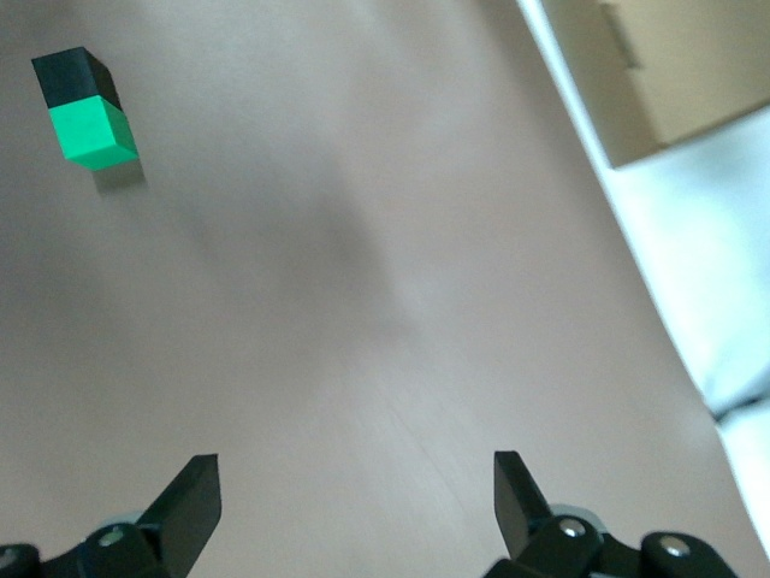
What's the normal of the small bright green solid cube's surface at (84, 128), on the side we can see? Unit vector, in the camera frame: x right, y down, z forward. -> x=0.08, y=0.03, z=-1.00
